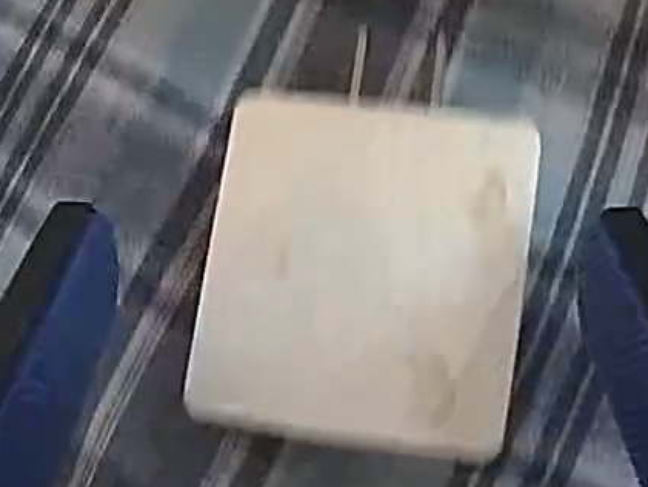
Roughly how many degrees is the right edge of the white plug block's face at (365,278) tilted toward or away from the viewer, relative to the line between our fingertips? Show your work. Normal (right, down, forward): (-0.13, -0.14, -0.98)
Line between the fingertips: (1.00, 0.00, -0.01)
Result: 7 degrees toward
